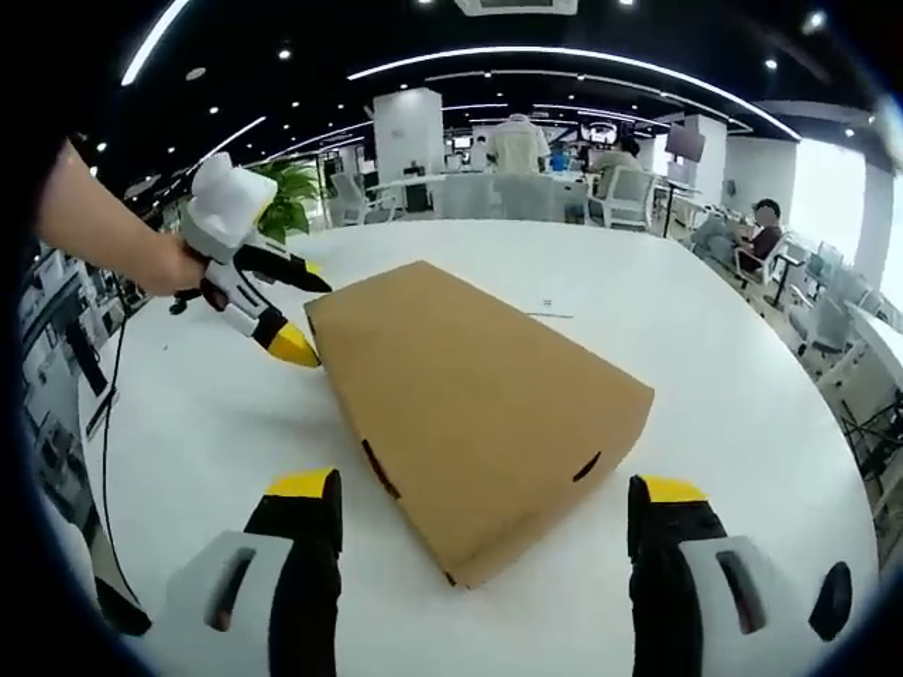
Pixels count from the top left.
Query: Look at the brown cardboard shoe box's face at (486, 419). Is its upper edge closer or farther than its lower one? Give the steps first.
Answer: Normal (right, down, forward): (-0.08, -0.82, -0.56)
Result: farther
